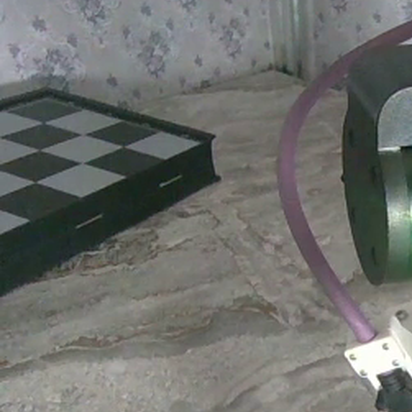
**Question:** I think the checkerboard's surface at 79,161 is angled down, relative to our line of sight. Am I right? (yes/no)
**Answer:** no

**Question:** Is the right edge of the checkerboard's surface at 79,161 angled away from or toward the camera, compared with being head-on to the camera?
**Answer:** toward the camera

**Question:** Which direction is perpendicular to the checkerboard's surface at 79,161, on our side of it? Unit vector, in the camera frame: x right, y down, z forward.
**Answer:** [-0.10, -0.88, -0.46]

